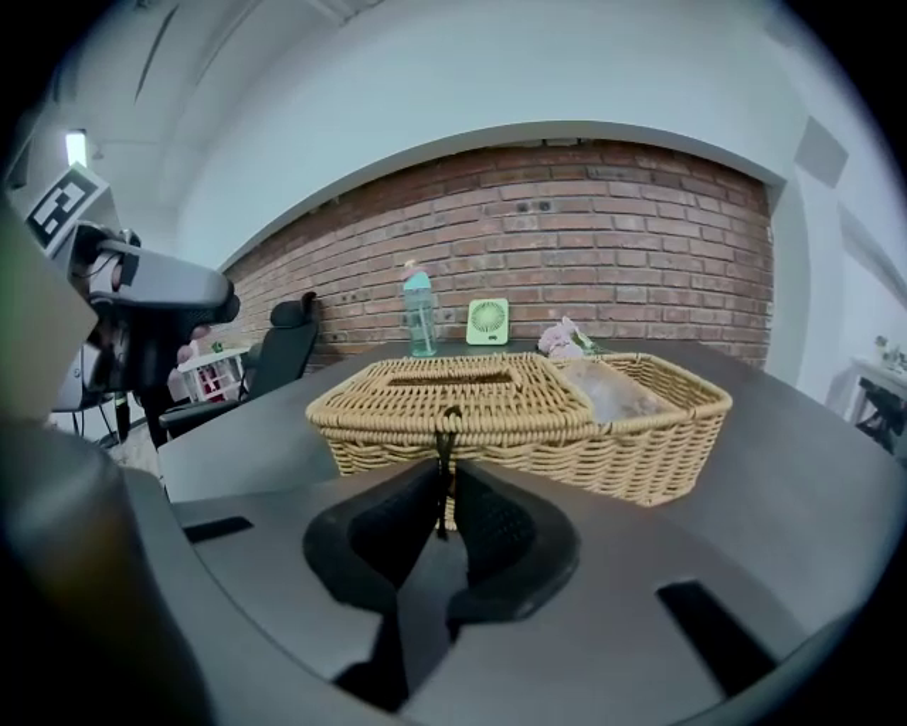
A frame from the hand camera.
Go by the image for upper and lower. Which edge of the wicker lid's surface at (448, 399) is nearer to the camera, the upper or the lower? lower
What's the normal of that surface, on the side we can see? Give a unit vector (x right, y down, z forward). [-0.06, -0.95, -0.30]
